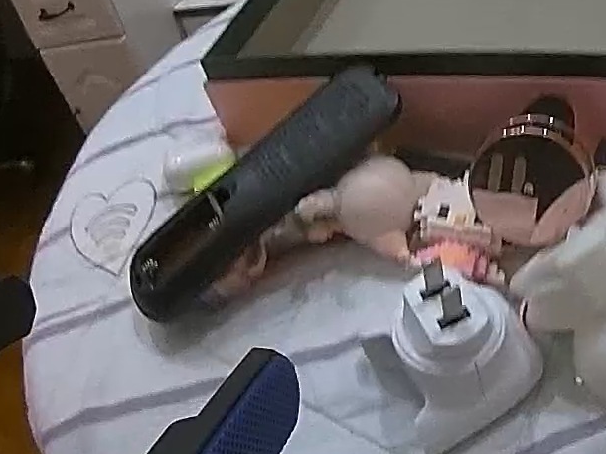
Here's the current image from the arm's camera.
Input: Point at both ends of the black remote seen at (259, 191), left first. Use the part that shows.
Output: (136, 306) and (390, 82)
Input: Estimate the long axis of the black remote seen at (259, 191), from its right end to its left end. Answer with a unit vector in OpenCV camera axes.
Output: (-0.76, 0.65, 0.07)
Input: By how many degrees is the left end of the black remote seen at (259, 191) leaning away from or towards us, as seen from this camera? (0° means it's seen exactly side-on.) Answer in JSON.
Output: {"direction": "away", "degrees": 6}
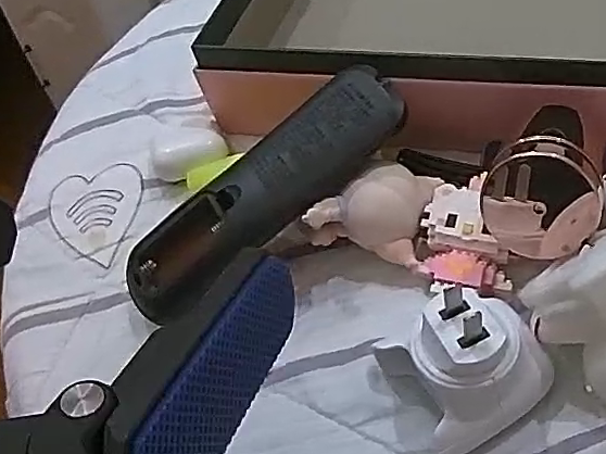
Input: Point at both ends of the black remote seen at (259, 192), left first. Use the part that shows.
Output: (134, 303) and (389, 84)
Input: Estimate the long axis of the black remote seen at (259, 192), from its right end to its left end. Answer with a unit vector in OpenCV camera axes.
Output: (-0.76, 0.65, 0.05)
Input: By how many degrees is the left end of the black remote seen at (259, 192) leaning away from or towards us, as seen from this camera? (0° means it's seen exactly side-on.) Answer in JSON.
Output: {"direction": "away", "degrees": 4}
